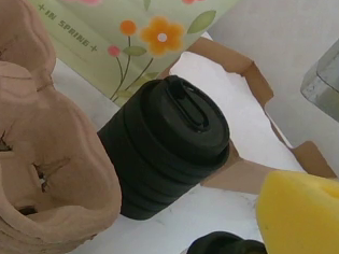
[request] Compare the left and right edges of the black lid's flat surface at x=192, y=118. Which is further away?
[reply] The right edge
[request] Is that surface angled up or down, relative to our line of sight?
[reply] Up
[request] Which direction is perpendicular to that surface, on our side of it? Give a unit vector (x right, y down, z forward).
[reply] [0.60, -0.52, -0.61]
